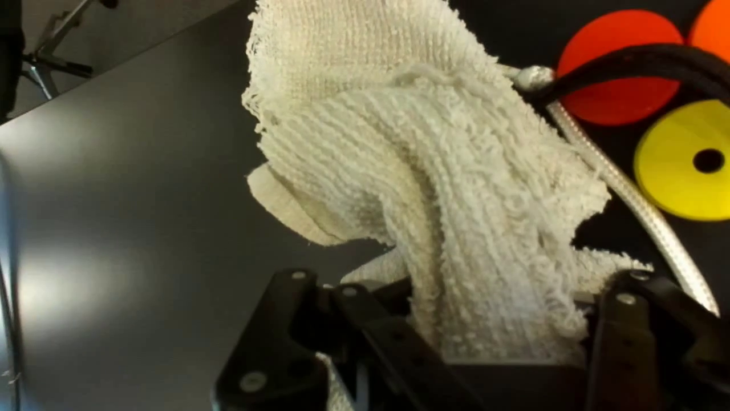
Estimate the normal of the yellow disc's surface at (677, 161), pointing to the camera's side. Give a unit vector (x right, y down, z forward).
x=-0.59, y=0.10, z=-0.80
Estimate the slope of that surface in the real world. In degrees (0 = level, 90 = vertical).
3°
